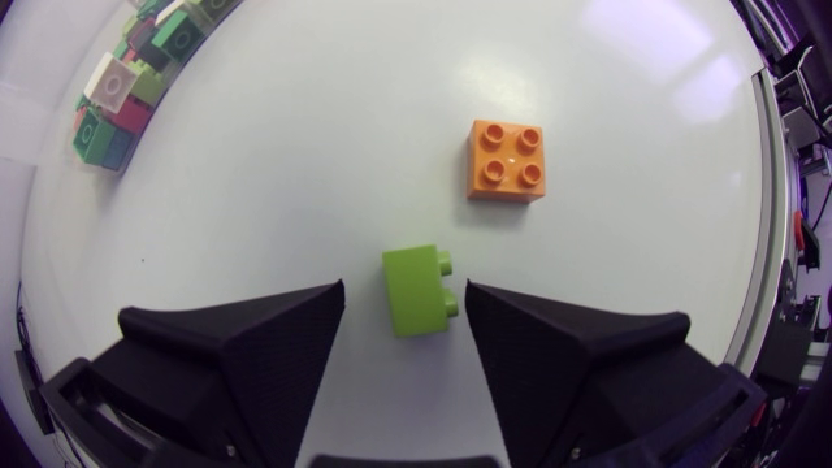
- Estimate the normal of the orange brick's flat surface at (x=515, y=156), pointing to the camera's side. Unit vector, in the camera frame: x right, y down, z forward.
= (-0.01, -0.06, -1.00)
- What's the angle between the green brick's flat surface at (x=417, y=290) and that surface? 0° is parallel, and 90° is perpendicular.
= 1 deg
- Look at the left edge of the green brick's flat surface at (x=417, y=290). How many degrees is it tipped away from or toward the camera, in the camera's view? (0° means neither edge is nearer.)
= 0 deg
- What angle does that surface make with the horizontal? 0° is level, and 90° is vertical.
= 1 deg
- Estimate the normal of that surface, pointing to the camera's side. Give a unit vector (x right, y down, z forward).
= (0.00, -0.05, -1.00)
